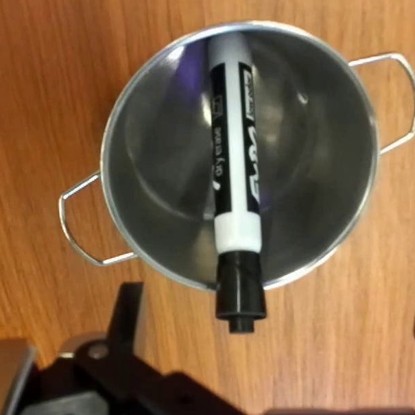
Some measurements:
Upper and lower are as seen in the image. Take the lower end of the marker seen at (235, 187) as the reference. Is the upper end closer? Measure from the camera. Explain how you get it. Ends: upper (228, 33); lower (241, 332)
Axis, lower to upper (right, down, forward): (-0.03, -0.93, 0.36)
Result: no
